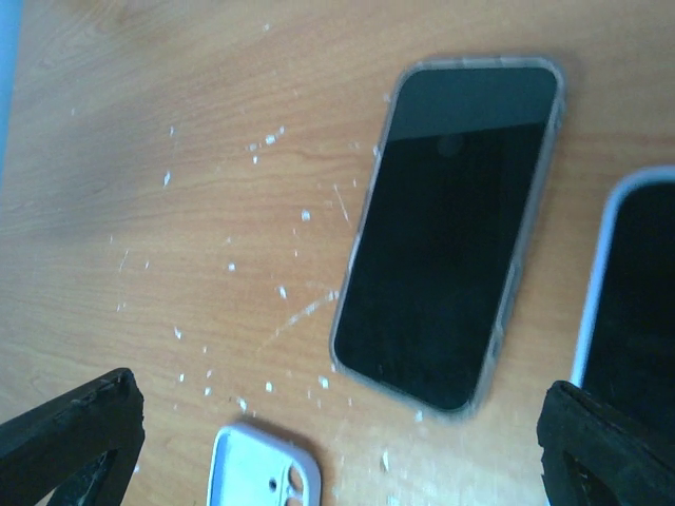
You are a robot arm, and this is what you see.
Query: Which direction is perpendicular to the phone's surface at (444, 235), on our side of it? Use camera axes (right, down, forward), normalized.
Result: [-0.58, -0.10, -0.81]
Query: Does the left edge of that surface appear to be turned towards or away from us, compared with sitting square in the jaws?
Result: Away.
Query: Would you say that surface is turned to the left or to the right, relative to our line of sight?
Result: Left.
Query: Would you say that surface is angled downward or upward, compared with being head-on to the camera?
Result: Up.
